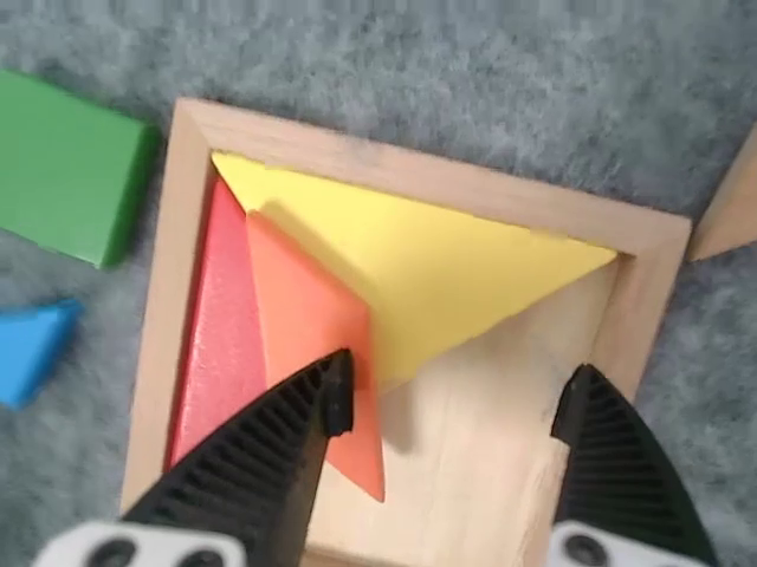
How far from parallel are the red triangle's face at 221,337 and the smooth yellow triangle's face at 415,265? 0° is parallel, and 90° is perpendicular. 3°
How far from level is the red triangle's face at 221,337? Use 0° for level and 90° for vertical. 2°
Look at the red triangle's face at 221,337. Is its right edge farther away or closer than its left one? closer
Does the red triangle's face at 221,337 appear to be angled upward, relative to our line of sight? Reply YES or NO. NO
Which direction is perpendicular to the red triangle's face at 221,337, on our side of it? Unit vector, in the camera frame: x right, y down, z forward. x=-0.09, y=0.23, z=-0.97
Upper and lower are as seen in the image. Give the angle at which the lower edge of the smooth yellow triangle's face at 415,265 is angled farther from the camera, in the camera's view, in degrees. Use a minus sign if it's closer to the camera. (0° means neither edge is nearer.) 13
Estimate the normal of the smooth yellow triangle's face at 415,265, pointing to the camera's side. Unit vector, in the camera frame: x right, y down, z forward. x=-0.04, y=0.25, z=-0.97
